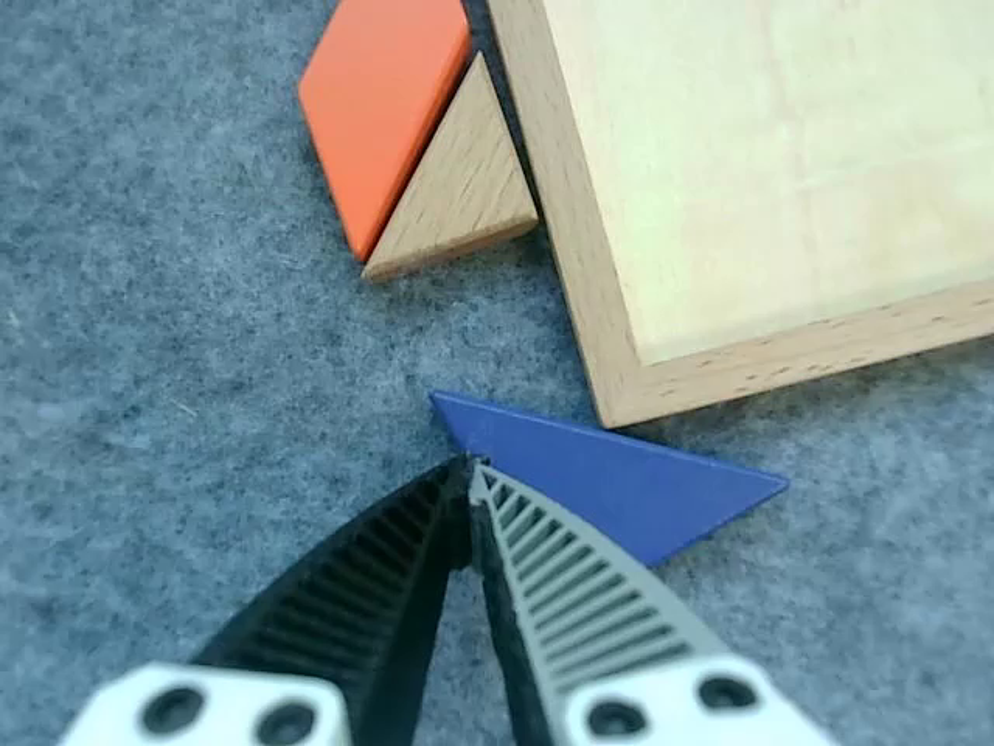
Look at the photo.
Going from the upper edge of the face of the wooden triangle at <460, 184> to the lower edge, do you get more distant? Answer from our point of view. No.
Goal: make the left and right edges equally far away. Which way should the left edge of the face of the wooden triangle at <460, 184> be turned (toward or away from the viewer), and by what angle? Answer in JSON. {"turn": "toward", "degrees": 7}
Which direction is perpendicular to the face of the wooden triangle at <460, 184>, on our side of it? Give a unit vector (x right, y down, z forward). [-0.07, -0.13, -0.99]
